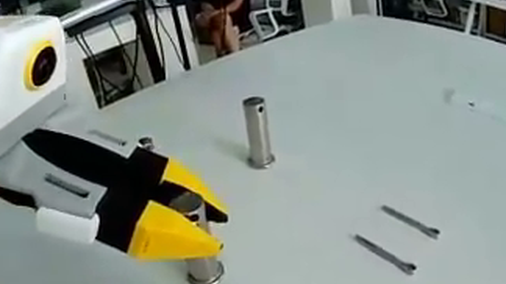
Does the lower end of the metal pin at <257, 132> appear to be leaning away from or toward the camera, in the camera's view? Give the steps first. Ends: lower <262, 168>; upper <252, 97>
Axis, upper to lower (right, down, forward): (0.11, 0.87, 0.48)
Result: away from the camera
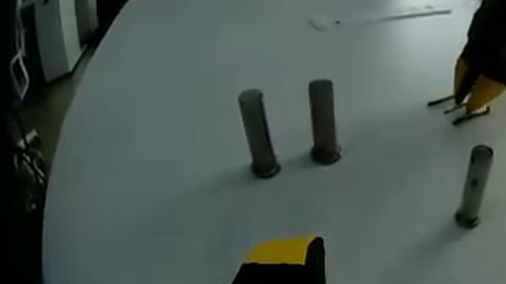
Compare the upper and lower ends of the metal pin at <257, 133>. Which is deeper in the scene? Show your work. Ends: upper <249, 89>; lower <268, 177>
Axis, lower to upper (right, down, forward): (-0.20, -0.79, -0.57)
Result: the lower end
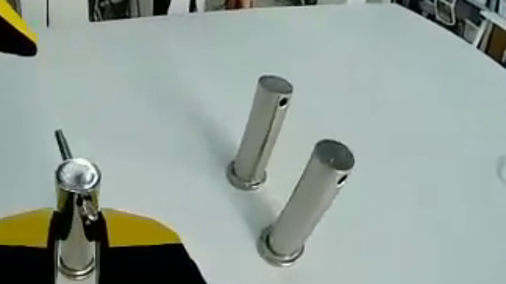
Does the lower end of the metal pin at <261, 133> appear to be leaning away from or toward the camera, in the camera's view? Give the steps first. Ends: lower <241, 189>; upper <276, 76>
Axis, upper to lower (right, down, forward): (-0.24, 0.78, 0.58)
Result: away from the camera
